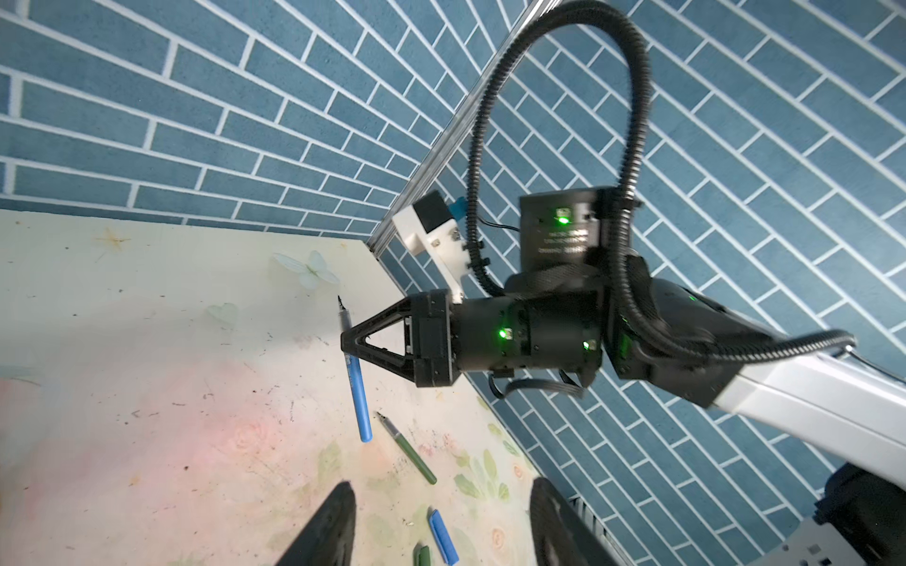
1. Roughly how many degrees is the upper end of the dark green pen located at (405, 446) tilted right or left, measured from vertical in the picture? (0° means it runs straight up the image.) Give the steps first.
Ends: upper (376, 410); lower (435, 483)
Result: Left by 39°
